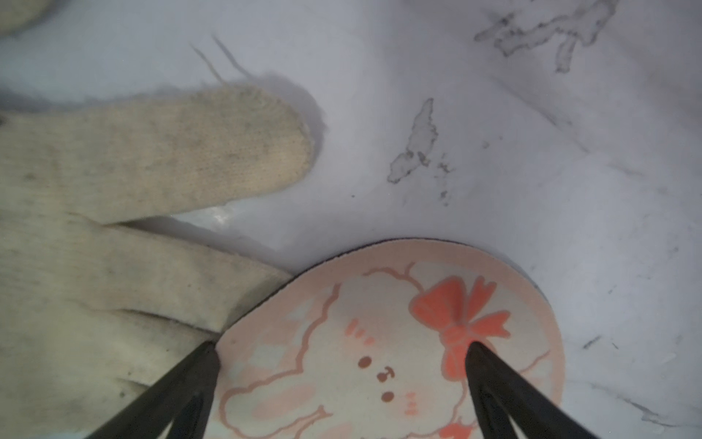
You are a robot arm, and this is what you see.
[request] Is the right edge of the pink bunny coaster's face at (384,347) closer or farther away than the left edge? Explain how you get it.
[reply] Normal (right, down, forward): (0.13, 0.30, -0.94)
Result: Farther away
